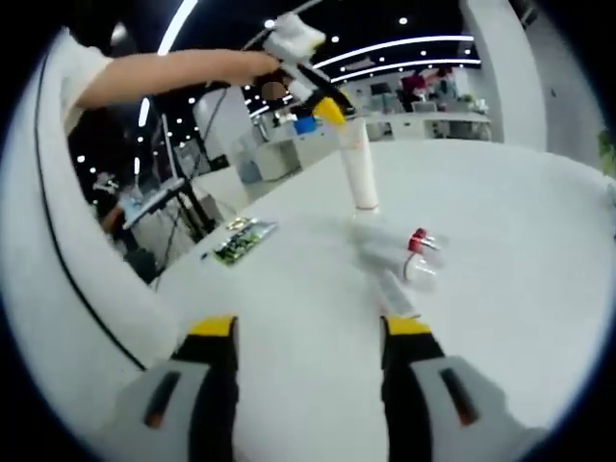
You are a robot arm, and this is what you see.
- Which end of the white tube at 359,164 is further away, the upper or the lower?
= lower
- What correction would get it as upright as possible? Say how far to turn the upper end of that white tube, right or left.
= turn it left by 4 degrees
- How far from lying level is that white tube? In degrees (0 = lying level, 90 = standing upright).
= 86 degrees
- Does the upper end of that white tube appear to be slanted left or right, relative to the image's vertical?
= left
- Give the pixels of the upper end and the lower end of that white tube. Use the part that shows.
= 350,119 and 365,210
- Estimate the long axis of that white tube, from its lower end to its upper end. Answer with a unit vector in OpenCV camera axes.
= (-0.23, -0.84, -0.48)
